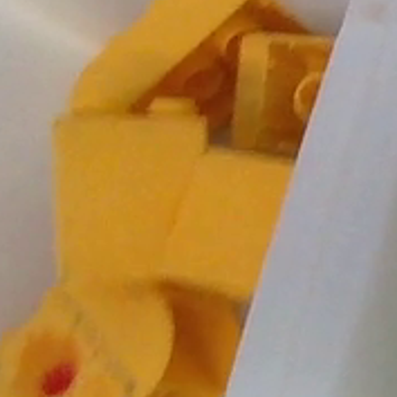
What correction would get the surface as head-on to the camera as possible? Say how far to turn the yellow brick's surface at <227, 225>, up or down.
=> turn it down by 14 deg
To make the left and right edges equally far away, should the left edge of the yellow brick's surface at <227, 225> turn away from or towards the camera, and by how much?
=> turn it towards the camera by 33 deg
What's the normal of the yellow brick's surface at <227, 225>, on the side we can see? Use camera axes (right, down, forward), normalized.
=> [-0.56, -0.23, -0.80]
